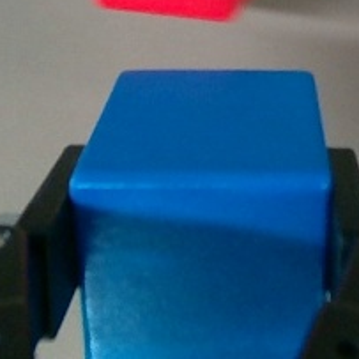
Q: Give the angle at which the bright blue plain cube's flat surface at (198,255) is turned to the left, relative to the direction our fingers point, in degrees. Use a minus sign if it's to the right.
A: 1
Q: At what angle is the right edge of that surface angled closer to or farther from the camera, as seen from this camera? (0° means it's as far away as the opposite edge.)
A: 6° closer
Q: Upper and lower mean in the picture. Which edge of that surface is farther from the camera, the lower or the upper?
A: lower
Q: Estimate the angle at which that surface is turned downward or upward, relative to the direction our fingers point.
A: 3° down
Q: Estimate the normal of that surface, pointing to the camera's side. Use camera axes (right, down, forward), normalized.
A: (-0.11, 0.49, -0.87)
